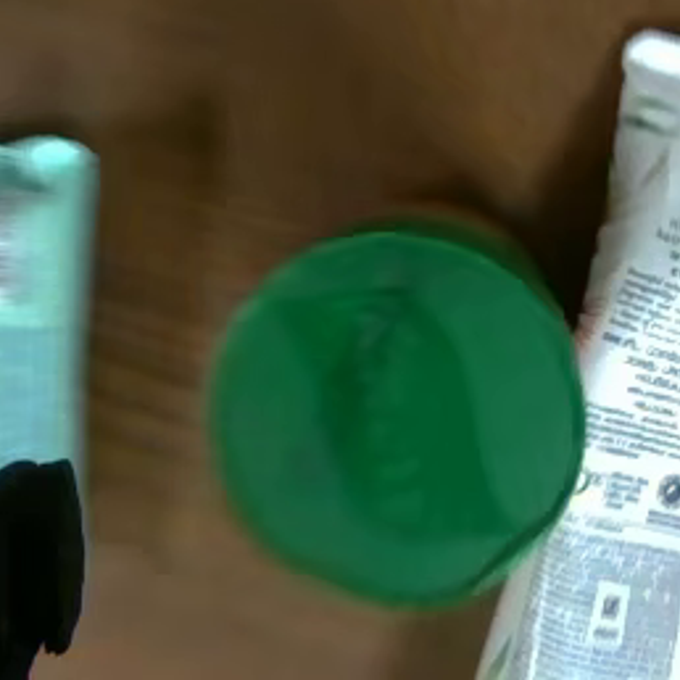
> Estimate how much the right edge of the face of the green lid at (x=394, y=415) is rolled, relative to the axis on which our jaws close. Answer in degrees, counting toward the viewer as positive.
7
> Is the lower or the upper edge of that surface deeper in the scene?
lower
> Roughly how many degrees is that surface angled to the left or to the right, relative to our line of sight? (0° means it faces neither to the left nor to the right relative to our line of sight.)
7° left
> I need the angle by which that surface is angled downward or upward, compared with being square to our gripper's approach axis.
21° up
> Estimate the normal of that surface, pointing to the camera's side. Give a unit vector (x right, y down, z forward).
x=-0.18, y=0.21, z=-0.96
